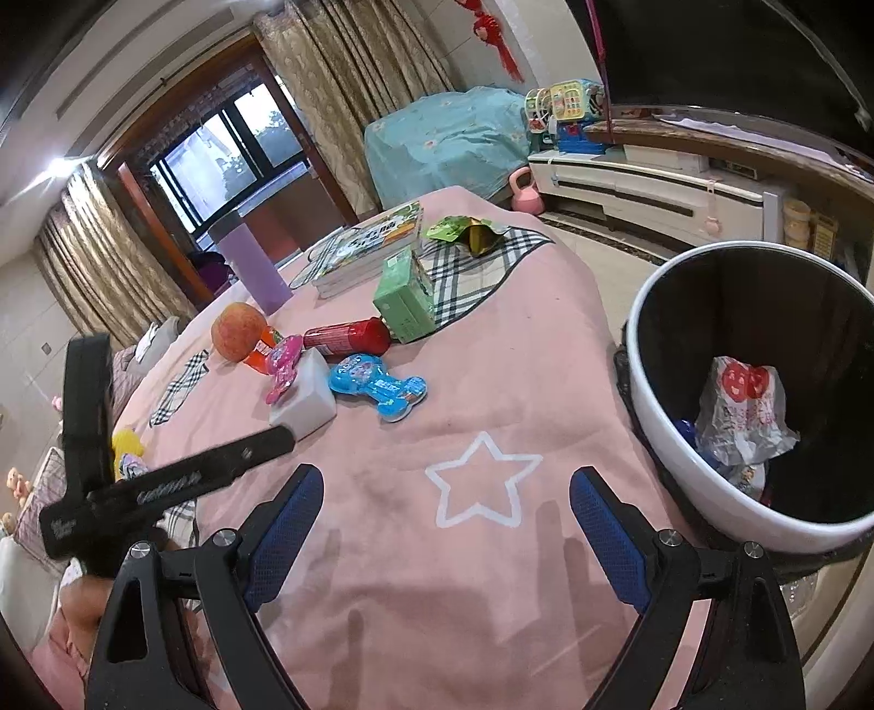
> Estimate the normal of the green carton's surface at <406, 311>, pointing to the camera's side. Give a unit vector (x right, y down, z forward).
[0.05, 0.60, -0.80]
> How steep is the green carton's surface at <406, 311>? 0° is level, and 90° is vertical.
88°
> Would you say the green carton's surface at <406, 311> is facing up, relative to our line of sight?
No
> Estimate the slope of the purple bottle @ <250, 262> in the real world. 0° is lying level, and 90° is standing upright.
86°
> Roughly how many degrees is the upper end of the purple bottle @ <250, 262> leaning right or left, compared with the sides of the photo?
33° left
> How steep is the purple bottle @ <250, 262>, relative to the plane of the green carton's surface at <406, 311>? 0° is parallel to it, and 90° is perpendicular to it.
2°
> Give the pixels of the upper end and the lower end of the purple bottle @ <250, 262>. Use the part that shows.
<222, 217> and <280, 307>
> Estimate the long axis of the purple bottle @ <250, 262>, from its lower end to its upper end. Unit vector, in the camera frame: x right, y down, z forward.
[-0.39, -0.74, -0.54]
